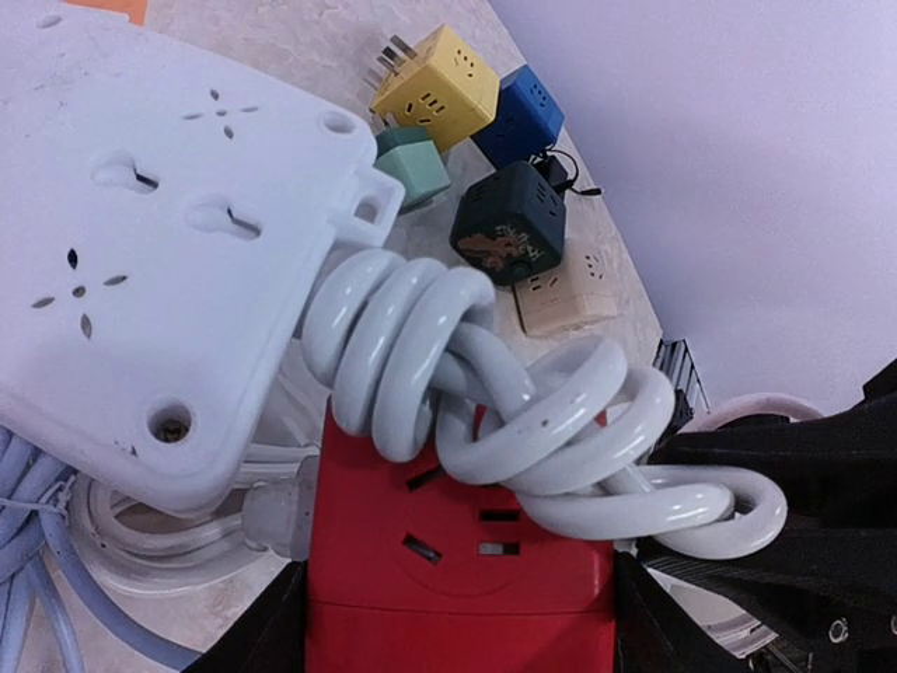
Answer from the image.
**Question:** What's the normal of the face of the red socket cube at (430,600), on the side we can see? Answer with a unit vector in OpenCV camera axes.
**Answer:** x=-0.03, y=-0.40, z=-0.92

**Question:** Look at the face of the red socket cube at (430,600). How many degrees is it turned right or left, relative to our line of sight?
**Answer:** left by 4 degrees

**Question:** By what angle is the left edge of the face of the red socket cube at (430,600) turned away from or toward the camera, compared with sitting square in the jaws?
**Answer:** away by 1 degree

